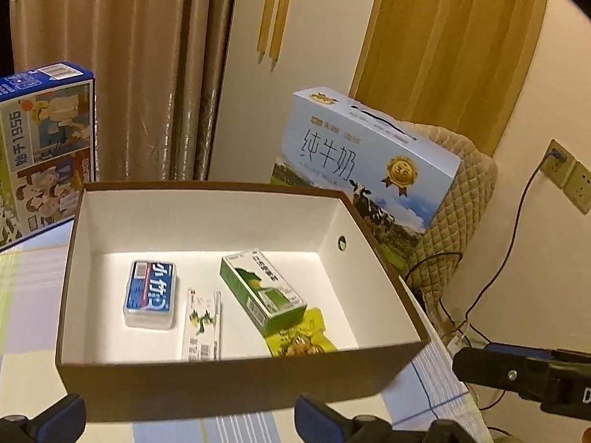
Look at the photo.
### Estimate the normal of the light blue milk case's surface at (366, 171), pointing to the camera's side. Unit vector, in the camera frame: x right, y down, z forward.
x=-0.49, y=0.37, z=-0.79

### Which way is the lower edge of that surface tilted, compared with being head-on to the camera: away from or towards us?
Away

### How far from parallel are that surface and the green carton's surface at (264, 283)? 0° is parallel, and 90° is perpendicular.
90°

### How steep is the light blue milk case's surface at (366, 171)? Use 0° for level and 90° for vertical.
89°

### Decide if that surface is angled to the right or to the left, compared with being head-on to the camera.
Left

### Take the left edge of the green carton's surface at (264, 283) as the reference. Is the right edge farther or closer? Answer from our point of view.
Farther

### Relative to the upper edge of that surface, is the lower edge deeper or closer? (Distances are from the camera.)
Closer

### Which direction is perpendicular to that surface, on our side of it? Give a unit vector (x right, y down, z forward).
x=0.22, y=-0.83, z=-0.51

